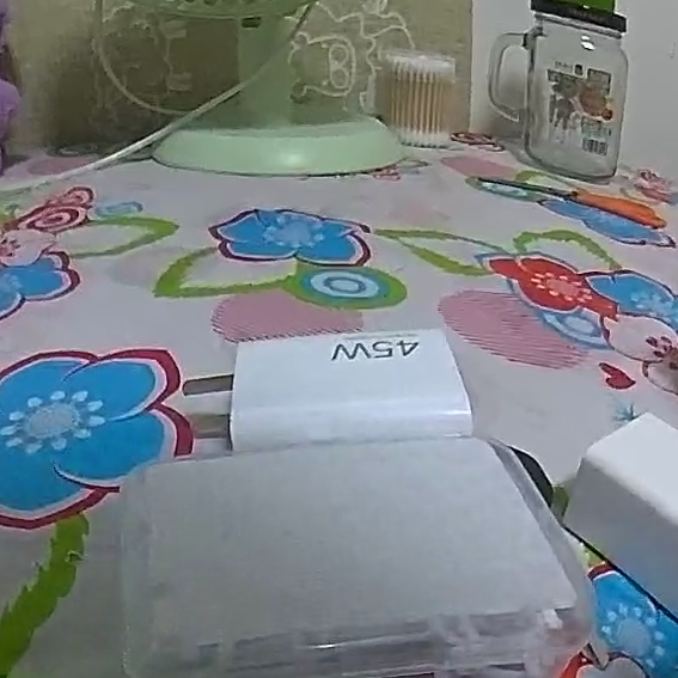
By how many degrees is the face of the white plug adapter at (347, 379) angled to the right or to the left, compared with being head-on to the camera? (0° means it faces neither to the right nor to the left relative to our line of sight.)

6 degrees left

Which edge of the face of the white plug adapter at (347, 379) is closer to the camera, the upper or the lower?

lower

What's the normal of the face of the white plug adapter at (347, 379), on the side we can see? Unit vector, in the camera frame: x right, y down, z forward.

[-0.07, -0.87, -0.50]

